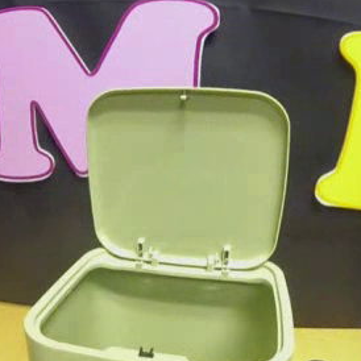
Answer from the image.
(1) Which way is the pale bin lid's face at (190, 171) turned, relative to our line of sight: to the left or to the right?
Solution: Left
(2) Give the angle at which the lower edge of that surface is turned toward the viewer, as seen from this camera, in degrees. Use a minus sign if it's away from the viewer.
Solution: -16
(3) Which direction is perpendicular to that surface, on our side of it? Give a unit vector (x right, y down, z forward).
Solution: x=-0.19, y=0.30, z=-0.94
